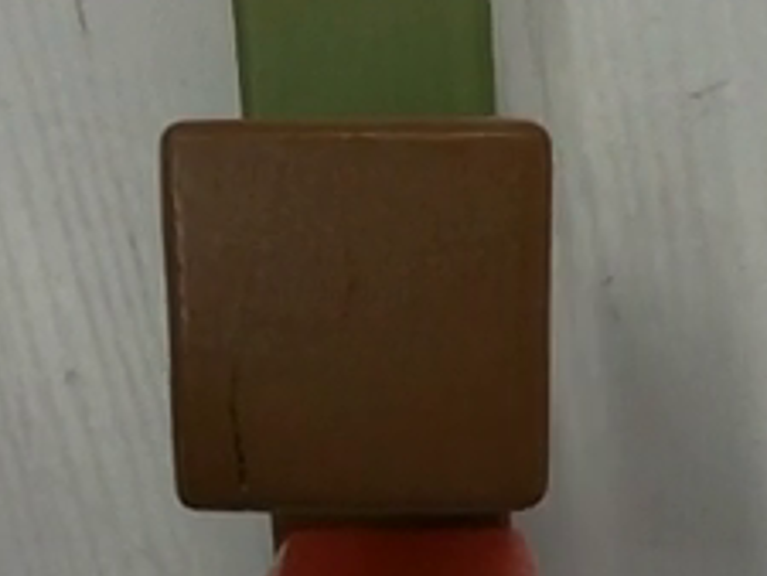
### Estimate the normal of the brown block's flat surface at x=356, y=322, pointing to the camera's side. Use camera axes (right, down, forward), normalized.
(-0.06, 0.07, -1.00)

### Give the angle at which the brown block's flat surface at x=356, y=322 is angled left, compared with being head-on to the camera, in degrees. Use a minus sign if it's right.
5

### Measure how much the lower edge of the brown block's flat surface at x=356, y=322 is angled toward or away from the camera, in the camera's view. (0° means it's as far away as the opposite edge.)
5 deg away.

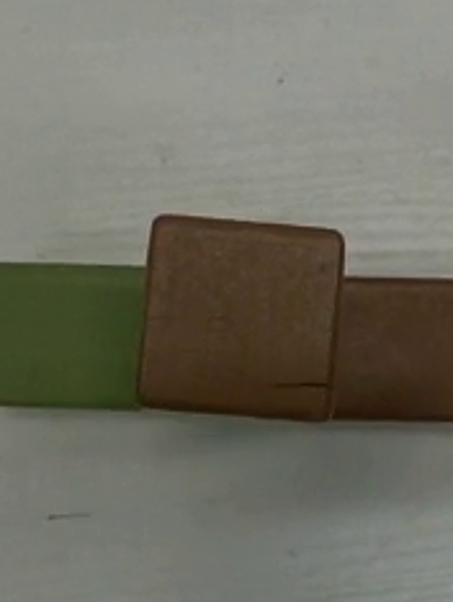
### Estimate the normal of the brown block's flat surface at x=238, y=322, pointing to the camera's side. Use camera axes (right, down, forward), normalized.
(-0.01, -0.07, -1.00)

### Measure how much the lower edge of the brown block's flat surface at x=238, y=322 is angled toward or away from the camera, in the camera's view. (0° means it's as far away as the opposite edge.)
3 deg toward.

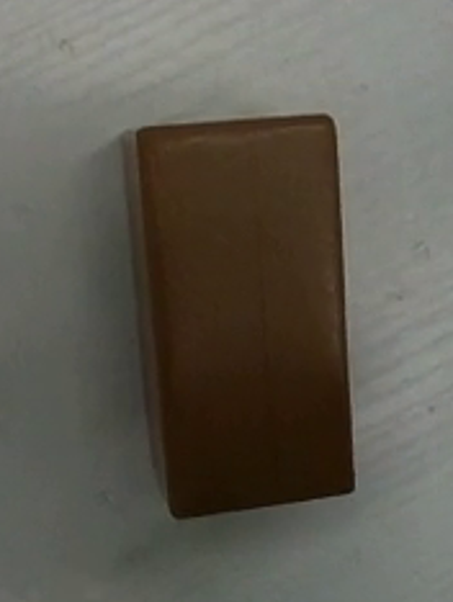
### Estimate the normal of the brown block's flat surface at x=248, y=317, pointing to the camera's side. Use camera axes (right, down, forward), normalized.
(0.17, 0.14, -0.98)

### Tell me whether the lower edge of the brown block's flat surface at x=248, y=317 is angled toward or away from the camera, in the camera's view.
Away.

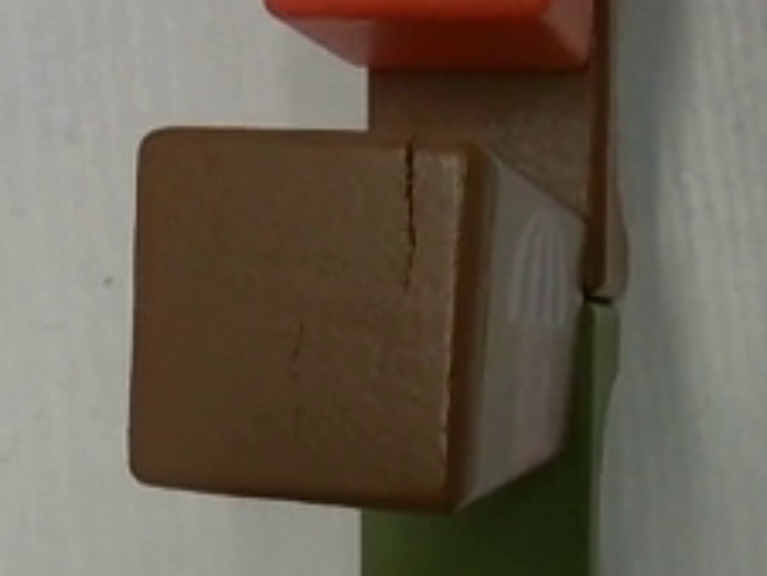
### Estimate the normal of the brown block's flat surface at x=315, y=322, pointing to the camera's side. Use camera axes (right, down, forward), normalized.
(-0.25, -0.07, -0.97)

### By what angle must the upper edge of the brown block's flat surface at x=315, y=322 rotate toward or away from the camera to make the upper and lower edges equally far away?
Turn it 2 deg toward the camera.

